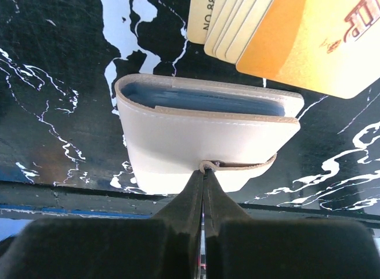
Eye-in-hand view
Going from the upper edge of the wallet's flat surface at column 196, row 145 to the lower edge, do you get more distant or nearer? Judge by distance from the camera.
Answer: More distant.
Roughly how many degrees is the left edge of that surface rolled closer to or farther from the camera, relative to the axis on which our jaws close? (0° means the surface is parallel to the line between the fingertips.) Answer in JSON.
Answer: {"direction": "none", "degrees": 0}
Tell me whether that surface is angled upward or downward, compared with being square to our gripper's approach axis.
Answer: Down.
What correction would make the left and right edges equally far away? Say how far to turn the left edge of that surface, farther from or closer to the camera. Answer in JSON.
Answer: {"turn": "closer", "degrees": 1}
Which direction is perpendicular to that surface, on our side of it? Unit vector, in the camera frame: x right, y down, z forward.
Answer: [-0.02, 0.86, -0.52]
